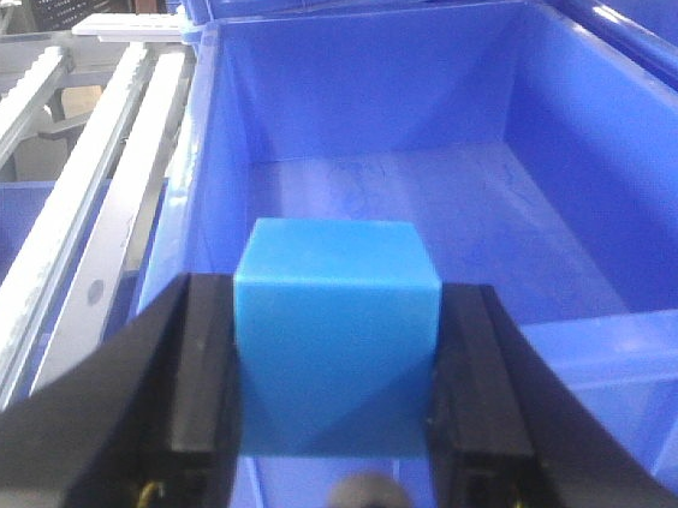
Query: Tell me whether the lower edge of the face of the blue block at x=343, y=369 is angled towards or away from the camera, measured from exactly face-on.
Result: Away from the camera.
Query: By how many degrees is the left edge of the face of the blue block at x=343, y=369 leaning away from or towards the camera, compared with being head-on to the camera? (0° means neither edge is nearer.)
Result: 4 deg towards the camera.
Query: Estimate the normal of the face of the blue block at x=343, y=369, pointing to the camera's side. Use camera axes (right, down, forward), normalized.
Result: x=0.05, y=0.45, z=-0.89
